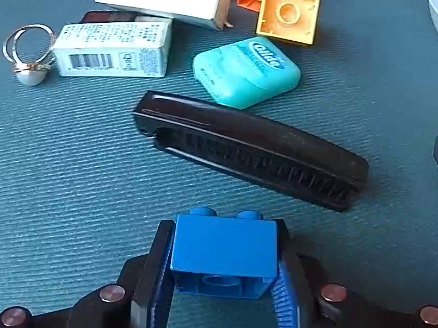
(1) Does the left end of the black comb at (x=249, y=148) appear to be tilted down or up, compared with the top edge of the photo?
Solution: up
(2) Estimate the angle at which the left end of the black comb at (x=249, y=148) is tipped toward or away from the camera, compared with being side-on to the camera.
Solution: away from the camera by 5°
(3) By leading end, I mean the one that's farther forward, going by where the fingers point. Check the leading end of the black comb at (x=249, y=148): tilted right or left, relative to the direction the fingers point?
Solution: left
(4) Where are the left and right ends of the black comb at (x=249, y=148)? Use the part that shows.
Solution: (x=134, y=107) and (x=364, y=189)
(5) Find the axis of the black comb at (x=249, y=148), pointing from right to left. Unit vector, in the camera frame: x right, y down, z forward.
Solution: [-0.93, -0.34, 0.15]
